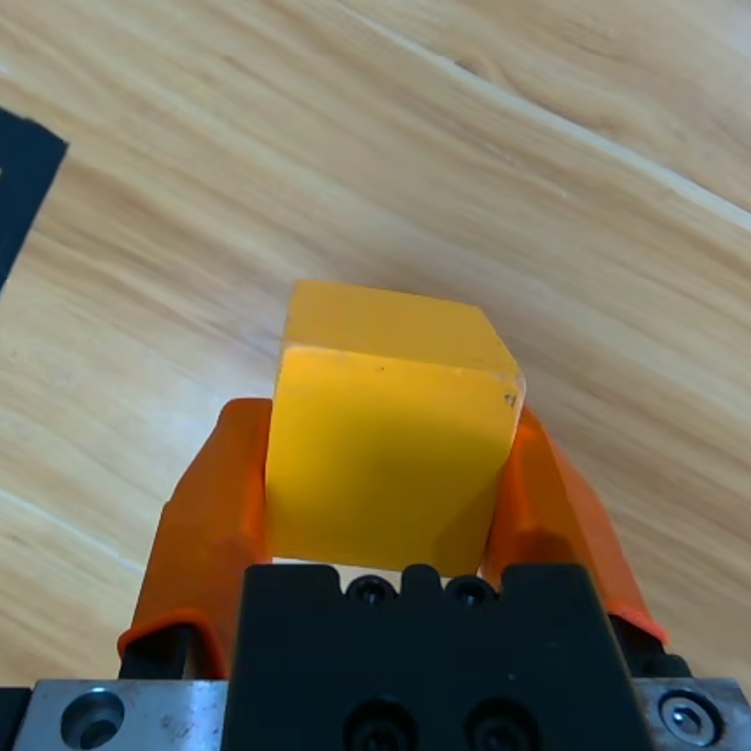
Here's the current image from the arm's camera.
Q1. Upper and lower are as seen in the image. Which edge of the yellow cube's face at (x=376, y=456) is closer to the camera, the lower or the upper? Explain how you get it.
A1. Normal (right, down, forward): x=0.04, y=0.34, z=-0.94
Result: Upper.

